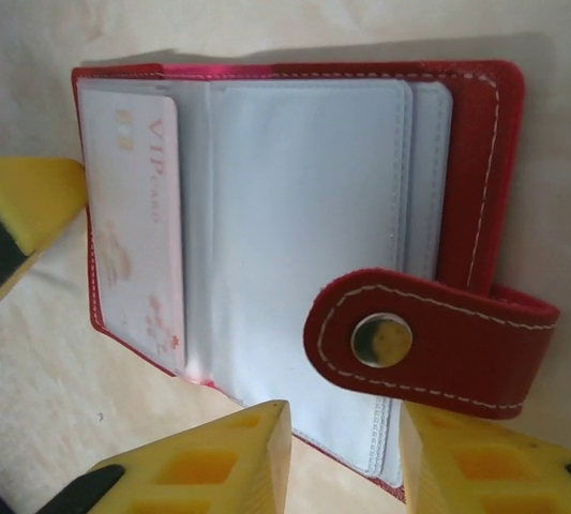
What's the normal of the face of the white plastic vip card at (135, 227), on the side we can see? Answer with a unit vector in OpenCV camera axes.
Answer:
(-0.68, 0.19, -0.70)
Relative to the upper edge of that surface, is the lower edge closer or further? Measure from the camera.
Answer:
further
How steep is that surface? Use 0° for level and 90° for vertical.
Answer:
2°
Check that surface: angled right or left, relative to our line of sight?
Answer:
left
